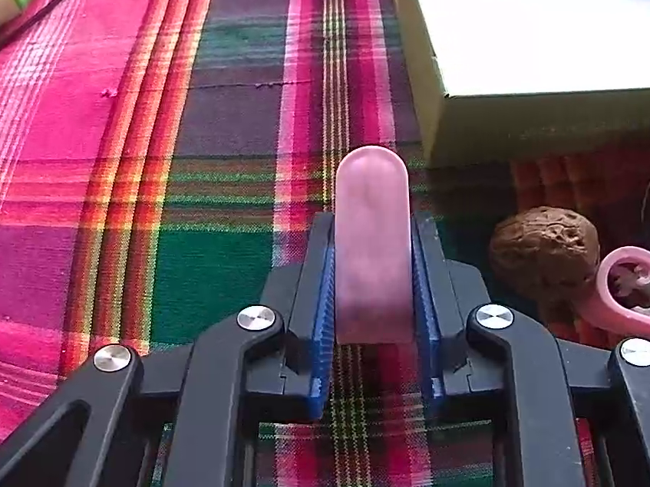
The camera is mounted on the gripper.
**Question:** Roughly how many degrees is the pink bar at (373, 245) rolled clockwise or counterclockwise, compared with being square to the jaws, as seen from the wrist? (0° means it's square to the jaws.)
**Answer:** 1 degree CCW

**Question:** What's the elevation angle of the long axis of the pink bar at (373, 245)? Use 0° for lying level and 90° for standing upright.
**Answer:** 9 degrees

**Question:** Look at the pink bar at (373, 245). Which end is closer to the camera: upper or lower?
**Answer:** Lower

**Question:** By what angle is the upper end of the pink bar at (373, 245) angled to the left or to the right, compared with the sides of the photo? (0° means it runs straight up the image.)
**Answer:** 1 degree left

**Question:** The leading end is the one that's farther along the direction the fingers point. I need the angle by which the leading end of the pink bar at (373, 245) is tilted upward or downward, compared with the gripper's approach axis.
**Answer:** 46 degrees up

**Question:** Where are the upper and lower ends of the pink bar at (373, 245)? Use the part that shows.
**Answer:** (371, 145) and (374, 343)

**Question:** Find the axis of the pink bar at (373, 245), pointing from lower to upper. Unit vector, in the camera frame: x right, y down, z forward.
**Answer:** x=0.02, y=-0.98, z=0.21

